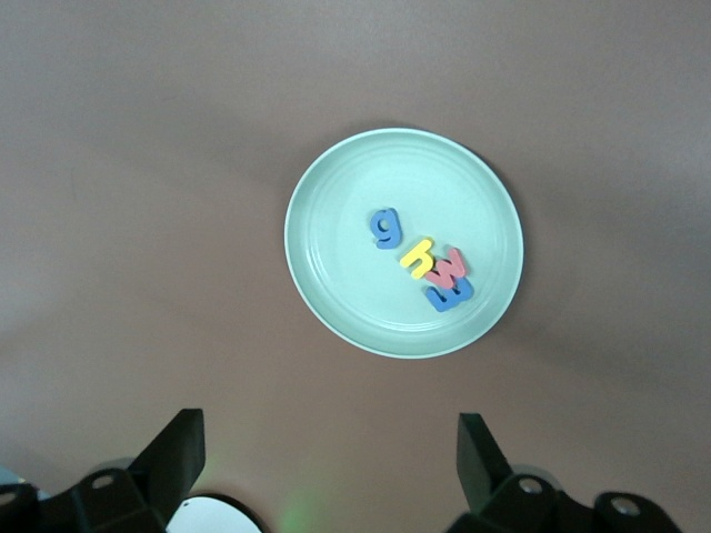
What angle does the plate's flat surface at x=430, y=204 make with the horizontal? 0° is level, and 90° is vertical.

1°

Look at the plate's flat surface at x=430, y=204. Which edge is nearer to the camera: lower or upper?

the upper edge

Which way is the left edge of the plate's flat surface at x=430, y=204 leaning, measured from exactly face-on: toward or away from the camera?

away from the camera

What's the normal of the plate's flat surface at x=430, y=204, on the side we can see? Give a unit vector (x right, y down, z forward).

[-0.31, 0.35, -0.88]

